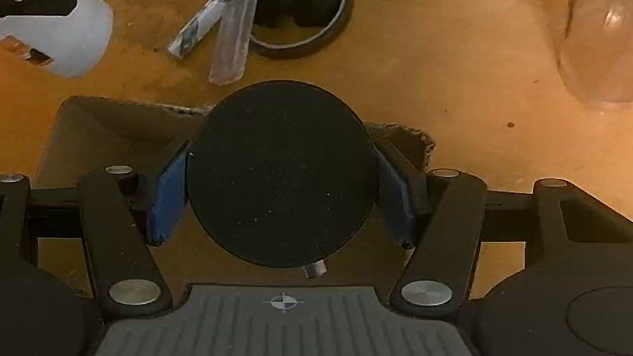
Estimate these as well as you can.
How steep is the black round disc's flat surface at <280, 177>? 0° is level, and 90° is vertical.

26°

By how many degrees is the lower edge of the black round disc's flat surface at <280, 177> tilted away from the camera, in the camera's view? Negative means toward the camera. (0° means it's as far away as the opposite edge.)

0

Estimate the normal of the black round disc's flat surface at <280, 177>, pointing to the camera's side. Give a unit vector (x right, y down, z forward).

x=0.08, y=0.00, z=-1.00

